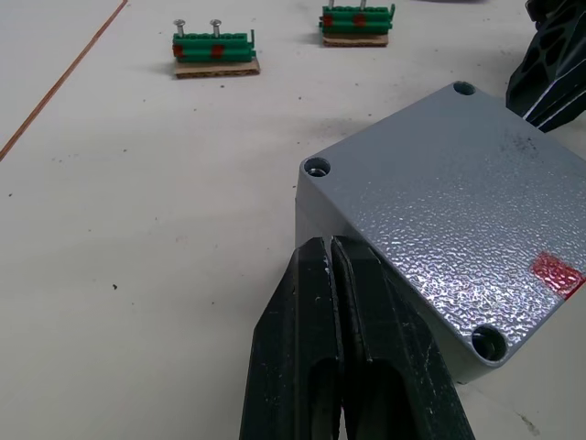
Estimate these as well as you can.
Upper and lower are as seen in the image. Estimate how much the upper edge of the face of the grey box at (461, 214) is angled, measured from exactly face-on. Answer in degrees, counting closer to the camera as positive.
-37
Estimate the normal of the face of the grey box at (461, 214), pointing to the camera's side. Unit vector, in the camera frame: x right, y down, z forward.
[0.01, -0.54, -0.84]
